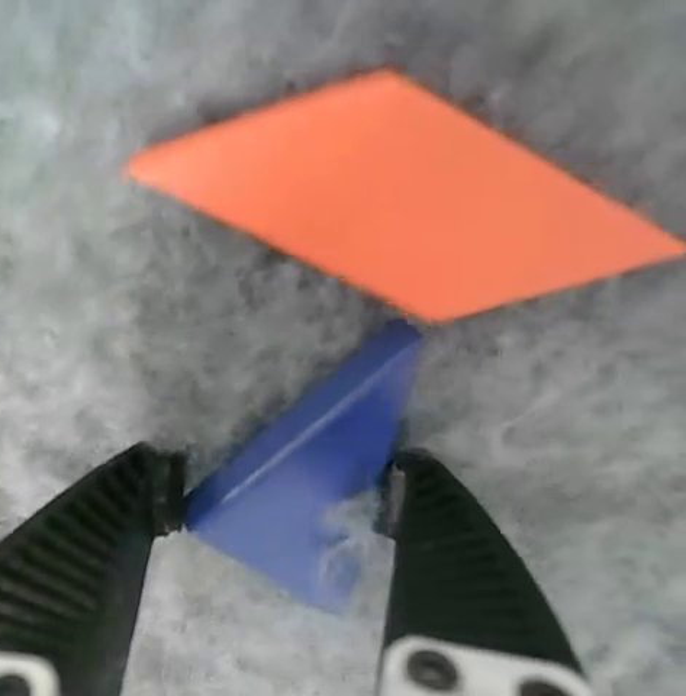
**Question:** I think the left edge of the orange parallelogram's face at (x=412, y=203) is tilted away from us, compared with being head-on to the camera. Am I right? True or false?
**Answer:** False

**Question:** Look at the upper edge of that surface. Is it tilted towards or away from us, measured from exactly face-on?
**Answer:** Towards us

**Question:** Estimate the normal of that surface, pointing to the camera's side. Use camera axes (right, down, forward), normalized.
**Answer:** (0.10, 0.56, -0.82)

